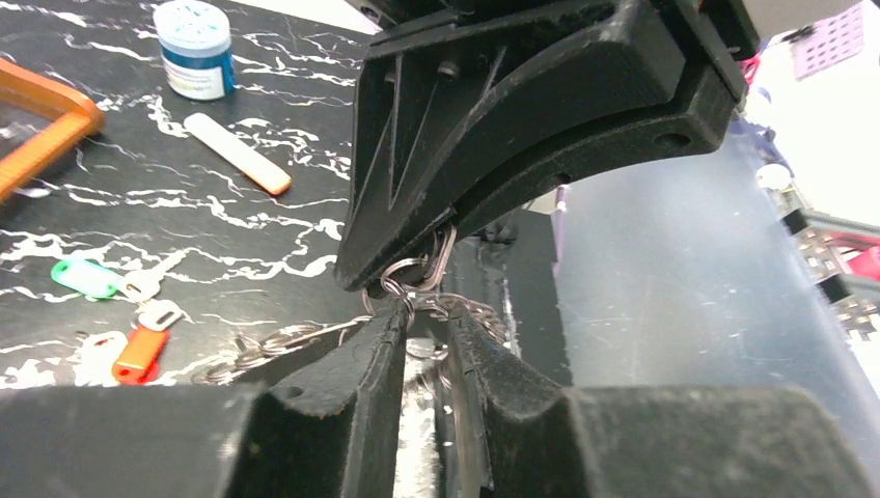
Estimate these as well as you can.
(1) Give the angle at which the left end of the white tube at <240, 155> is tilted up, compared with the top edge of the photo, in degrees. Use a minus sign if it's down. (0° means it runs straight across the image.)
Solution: 37
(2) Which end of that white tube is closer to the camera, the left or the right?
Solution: Right.
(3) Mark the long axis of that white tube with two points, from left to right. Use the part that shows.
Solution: <188, 116> and <287, 190>
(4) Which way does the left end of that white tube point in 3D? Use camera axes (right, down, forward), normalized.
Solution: x=-0.80, y=-0.57, z=0.18
